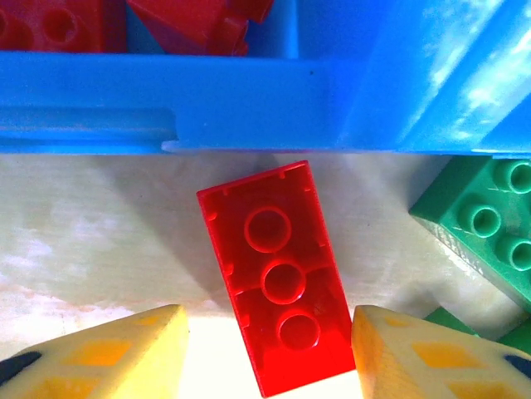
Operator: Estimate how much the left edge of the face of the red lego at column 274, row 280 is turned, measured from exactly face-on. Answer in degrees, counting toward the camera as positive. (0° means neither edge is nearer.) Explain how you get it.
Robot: Normal (right, down, forward): x=-0.02, y=0.07, z=-1.00
Result: 0
